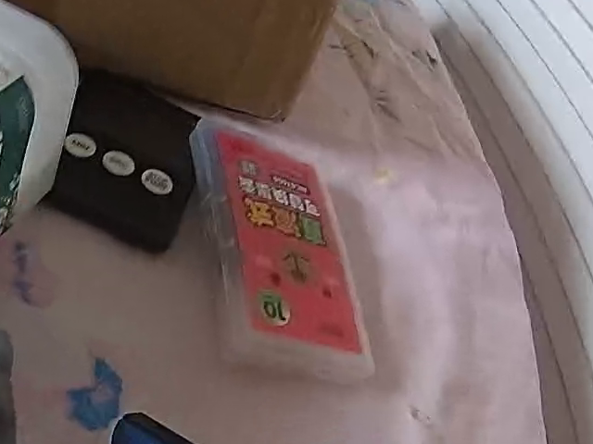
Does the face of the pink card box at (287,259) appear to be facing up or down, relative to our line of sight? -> Up
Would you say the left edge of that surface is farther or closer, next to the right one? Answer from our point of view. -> Closer
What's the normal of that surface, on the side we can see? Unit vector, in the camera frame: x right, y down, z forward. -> [0.58, -0.59, -0.57]
